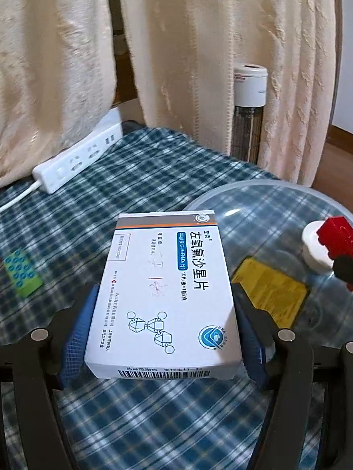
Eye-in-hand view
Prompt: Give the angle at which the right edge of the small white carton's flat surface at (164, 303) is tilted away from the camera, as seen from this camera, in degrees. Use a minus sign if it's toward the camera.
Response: -3

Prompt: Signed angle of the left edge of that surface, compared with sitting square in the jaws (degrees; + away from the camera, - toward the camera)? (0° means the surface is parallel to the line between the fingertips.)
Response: 4

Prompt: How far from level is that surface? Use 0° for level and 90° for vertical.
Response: 7°

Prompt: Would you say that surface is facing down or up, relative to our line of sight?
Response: up

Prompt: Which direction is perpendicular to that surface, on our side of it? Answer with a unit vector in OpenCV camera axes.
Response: x=-0.01, y=-0.75, z=-0.66

